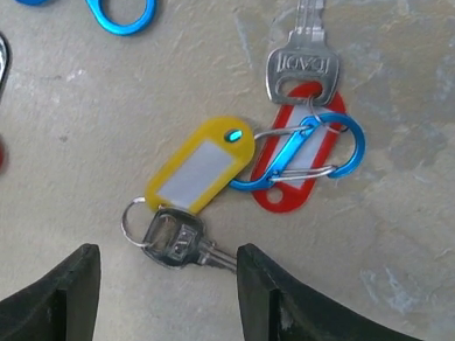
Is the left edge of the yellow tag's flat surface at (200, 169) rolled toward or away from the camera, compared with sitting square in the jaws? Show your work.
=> Normal (right, down, forward): [-0.09, 0.41, -0.91]
Line between the fingertips: [0.99, 0.00, 0.12]
Result: away from the camera
